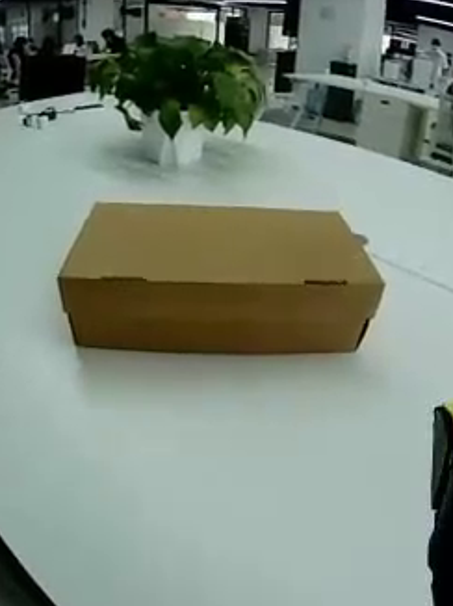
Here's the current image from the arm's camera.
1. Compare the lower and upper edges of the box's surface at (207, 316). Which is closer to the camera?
The upper edge.
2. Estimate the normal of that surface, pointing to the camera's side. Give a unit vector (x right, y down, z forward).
x=0.05, y=0.66, z=-0.75
